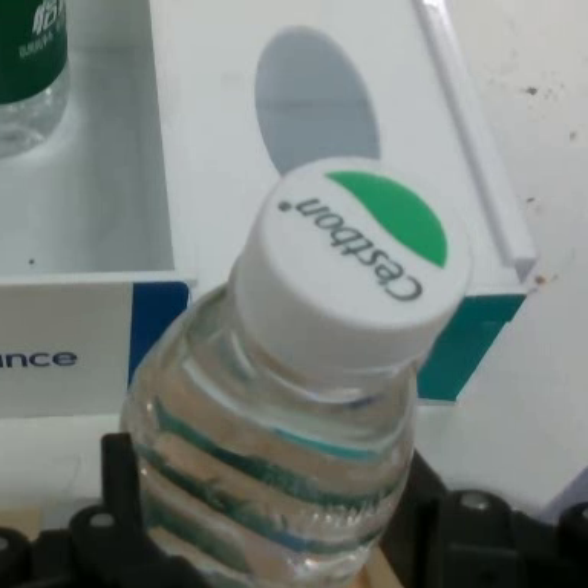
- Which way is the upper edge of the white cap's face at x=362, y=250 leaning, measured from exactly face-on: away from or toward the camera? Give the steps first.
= Normal (right, down, forward): (0.18, -0.63, -0.75)
Result: away from the camera
